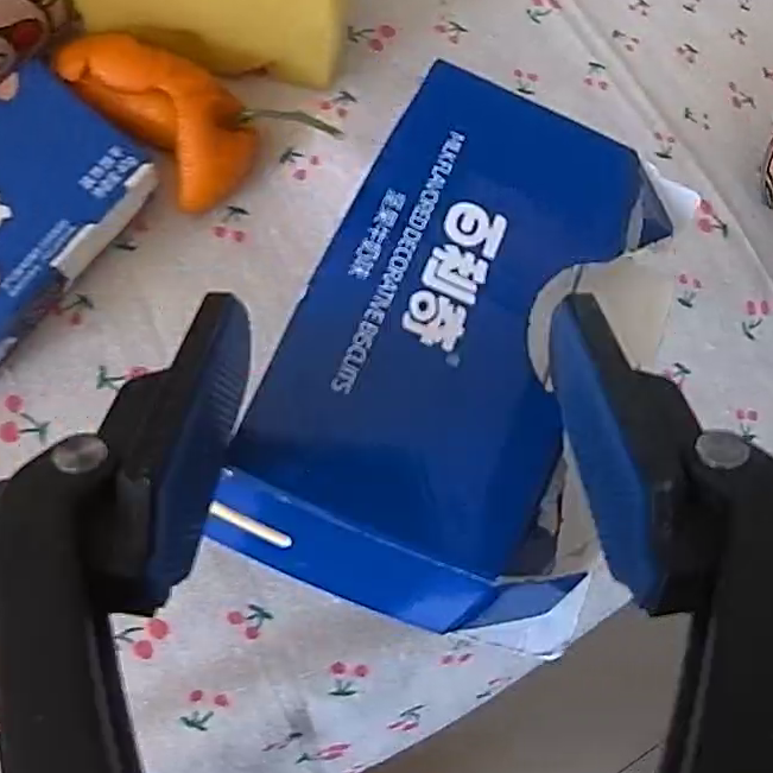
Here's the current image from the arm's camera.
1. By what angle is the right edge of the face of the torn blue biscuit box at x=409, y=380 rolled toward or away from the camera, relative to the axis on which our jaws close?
11 deg away from the camera
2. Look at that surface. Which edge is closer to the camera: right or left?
the left edge
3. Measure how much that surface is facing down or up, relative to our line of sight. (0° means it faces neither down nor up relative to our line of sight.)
17 deg up
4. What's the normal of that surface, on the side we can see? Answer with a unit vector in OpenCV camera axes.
x=0.20, y=-0.27, z=-0.94
